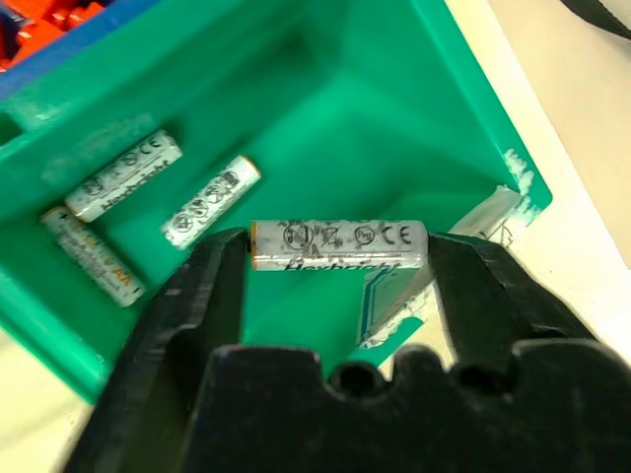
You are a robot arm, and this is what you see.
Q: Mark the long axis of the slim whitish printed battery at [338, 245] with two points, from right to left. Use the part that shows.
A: [427, 246] and [251, 244]
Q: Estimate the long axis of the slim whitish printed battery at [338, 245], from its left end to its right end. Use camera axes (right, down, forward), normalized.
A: [0.99, 0.01, 0.12]
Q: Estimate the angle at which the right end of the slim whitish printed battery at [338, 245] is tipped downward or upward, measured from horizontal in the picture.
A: 1° down.
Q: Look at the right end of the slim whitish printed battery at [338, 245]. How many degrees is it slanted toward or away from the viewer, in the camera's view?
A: 11° away.
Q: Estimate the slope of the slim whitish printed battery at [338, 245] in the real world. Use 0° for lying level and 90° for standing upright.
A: 11°.
